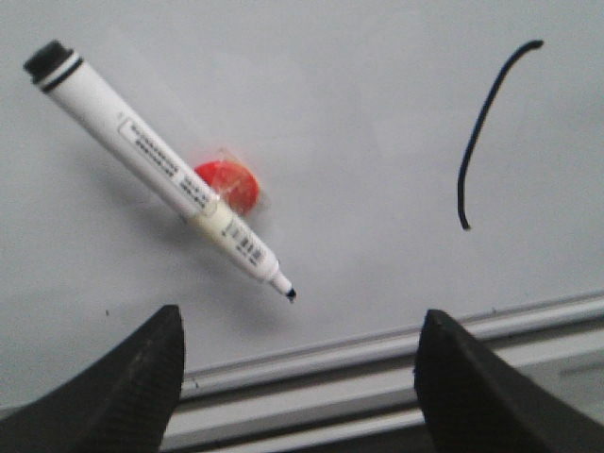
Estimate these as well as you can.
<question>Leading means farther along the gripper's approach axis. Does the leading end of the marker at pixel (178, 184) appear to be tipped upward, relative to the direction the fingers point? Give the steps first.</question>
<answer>Ends: right (296, 296); left (36, 52)
Axis, left to right (right, down, forward): [0.53, 0.59, 0.61]
Fingers: [-0.01, -0.39, 0.92]
Result: No.</answer>
